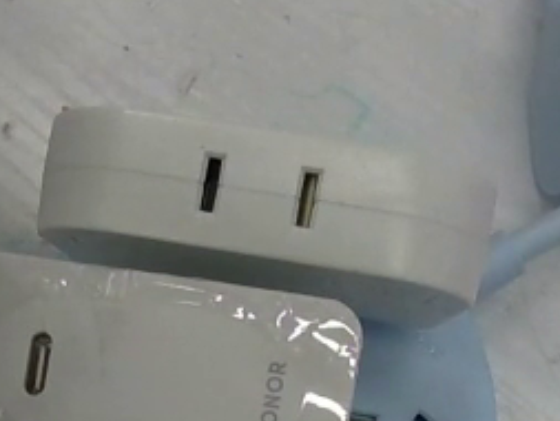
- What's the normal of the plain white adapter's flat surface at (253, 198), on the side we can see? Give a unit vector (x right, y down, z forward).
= (0.00, -0.26, -0.96)
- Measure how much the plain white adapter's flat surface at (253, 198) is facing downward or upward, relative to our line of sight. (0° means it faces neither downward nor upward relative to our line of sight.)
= 16° up
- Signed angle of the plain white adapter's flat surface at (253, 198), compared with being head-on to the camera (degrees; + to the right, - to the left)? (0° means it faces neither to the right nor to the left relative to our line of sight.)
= -2
